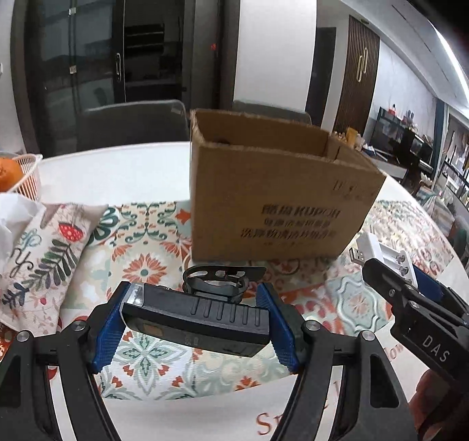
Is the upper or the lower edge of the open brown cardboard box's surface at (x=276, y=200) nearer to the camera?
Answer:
the upper edge
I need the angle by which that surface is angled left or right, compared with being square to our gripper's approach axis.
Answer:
1° right
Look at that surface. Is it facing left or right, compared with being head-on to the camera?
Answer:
right
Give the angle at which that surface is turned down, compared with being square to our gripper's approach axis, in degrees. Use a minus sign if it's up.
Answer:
30
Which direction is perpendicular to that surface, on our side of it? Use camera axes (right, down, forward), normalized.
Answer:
[0.16, 0.68, -0.72]
